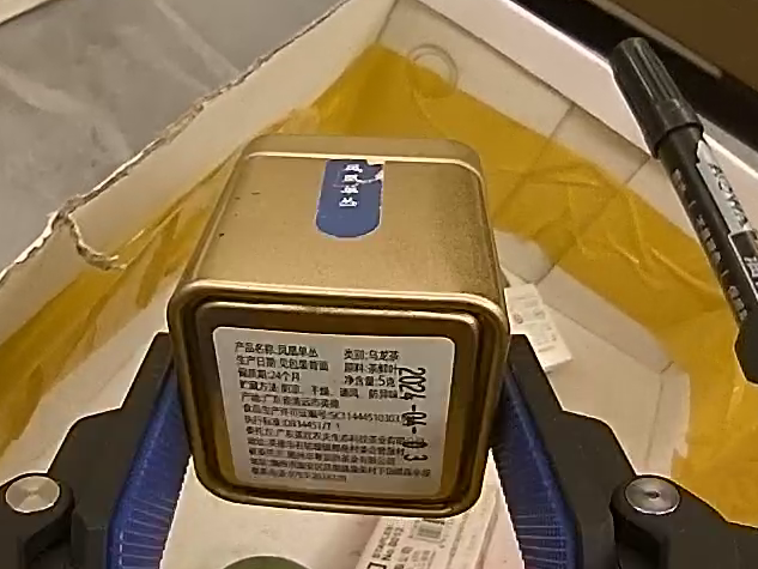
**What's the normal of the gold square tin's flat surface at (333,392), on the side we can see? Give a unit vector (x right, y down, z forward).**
(-0.03, 0.49, -0.87)

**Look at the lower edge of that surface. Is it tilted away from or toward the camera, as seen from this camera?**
Away from the camera

